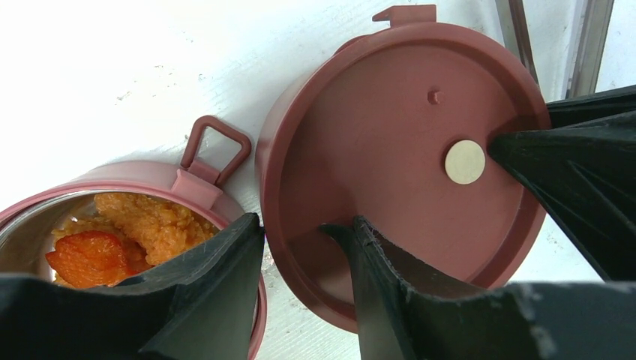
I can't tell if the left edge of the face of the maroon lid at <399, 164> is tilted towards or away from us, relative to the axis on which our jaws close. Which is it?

Towards.

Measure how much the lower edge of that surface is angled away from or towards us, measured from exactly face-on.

Away by 11°.

